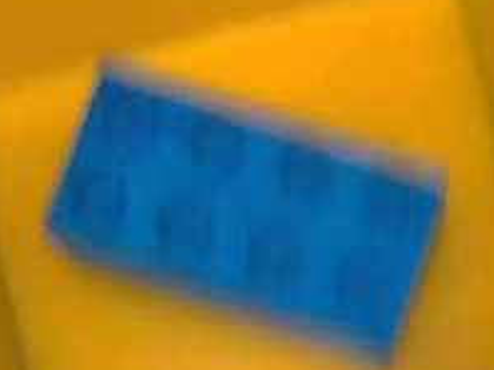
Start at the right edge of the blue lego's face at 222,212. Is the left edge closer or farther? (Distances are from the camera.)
Farther
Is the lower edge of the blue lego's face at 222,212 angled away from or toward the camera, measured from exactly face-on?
Toward the camera
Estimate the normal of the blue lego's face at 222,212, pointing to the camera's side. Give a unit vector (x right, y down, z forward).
x=-0.11, y=-0.31, z=-0.95
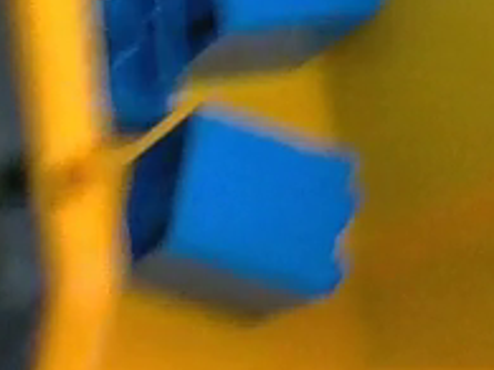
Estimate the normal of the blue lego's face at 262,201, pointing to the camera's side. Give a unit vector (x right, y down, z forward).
x=0.50, y=-0.29, z=-0.81
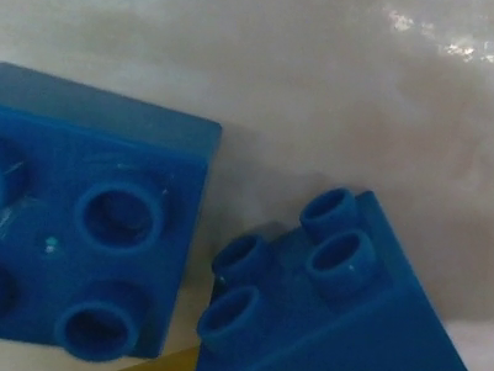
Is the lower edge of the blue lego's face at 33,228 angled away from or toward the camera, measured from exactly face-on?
Away from the camera
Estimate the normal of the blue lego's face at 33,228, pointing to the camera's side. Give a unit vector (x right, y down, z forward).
x=-0.07, y=0.34, z=-0.94
